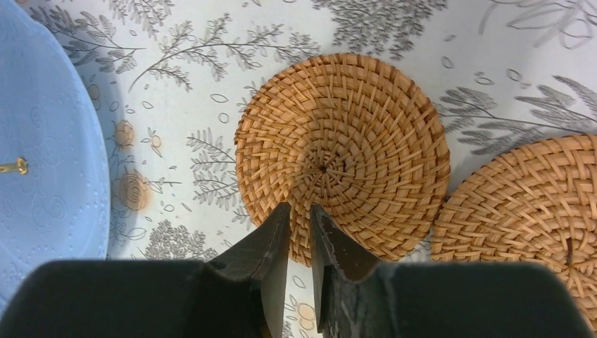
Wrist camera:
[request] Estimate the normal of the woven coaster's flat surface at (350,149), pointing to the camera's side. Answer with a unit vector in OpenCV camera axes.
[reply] (-0.40, 0.12, -0.91)
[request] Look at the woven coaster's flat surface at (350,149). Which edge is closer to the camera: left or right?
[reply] the right edge
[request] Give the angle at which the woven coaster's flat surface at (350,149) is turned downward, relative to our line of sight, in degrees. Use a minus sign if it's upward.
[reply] 4
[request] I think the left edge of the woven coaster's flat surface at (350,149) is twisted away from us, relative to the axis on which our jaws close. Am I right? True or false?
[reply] true
